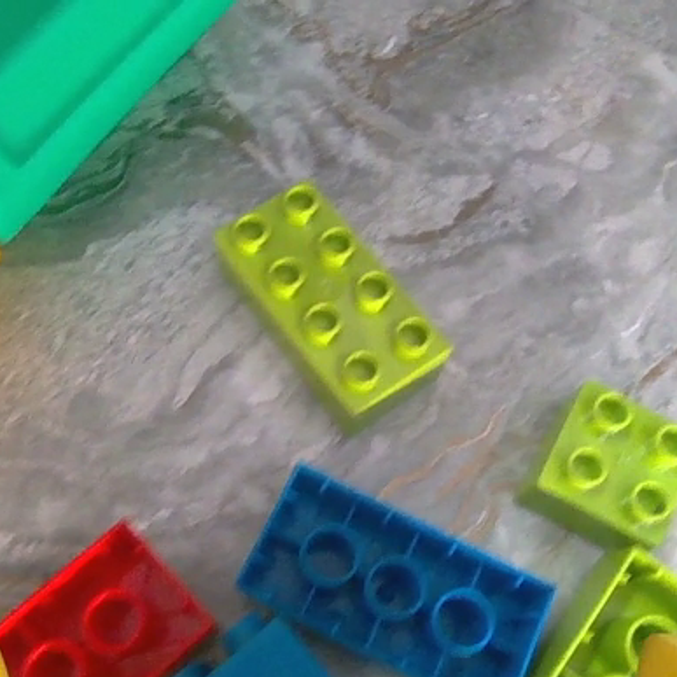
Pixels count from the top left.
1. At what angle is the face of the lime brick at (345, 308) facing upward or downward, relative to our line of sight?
up by 25°
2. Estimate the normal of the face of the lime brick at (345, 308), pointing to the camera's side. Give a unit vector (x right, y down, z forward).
(0.00, -0.39, -0.92)
